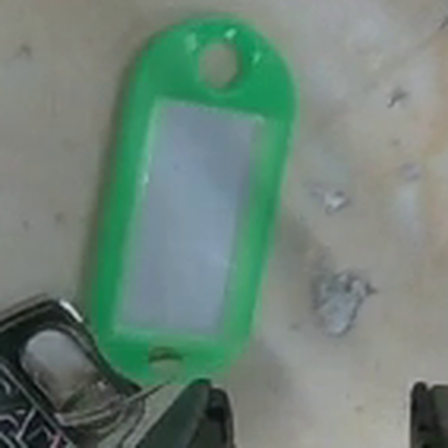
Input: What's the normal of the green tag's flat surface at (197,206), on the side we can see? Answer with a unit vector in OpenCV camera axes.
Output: x=0.23, y=0.20, z=-0.95
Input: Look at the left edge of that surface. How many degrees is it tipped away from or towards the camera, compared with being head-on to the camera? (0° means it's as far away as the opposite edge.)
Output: 12° towards.
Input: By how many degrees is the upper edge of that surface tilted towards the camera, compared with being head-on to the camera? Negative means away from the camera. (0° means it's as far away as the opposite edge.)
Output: 11
